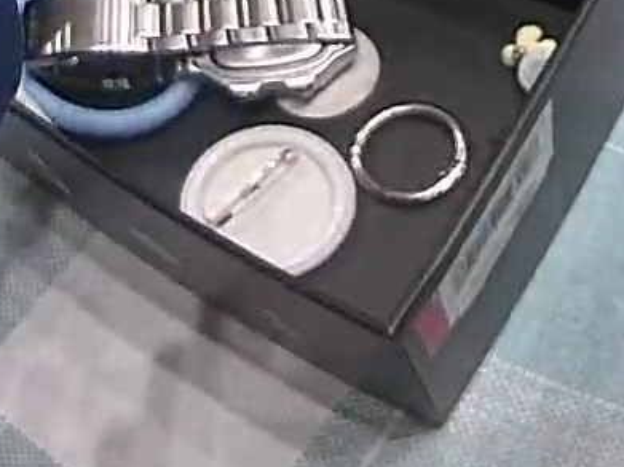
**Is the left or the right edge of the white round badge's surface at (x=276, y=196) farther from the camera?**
left

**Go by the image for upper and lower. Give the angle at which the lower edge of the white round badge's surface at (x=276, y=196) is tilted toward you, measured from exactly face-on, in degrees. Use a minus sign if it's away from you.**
26

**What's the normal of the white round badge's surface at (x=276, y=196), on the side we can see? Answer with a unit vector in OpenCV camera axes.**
x=-0.22, y=-0.39, z=-0.89

